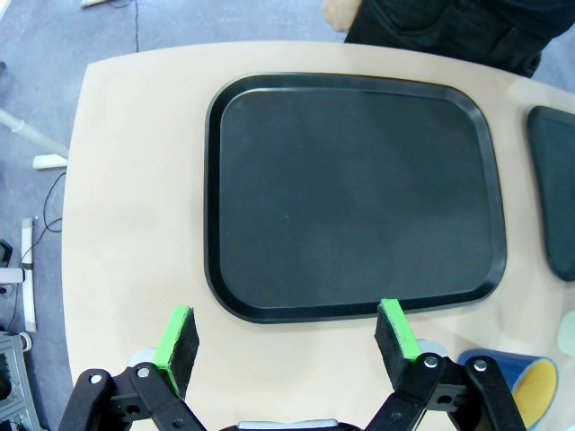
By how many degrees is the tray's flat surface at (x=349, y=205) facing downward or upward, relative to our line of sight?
11° upward
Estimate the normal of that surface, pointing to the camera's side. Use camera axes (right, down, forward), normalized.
[0.06, -0.15, -0.99]
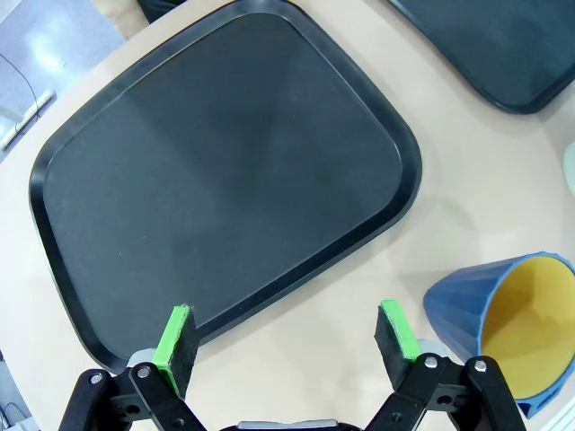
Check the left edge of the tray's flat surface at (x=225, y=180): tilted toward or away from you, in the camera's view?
Away from me
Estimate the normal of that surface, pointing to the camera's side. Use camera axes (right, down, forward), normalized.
[-0.11, -0.14, -0.98]
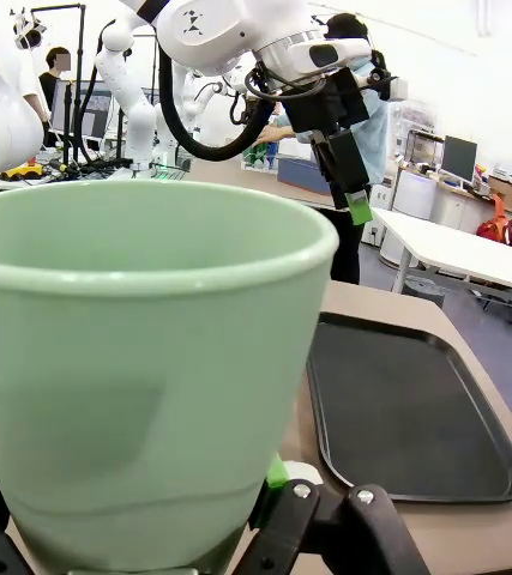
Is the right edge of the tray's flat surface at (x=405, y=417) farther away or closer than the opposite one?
Farther away
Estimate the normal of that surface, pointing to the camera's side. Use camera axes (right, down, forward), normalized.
[0.20, -0.90, -0.40]
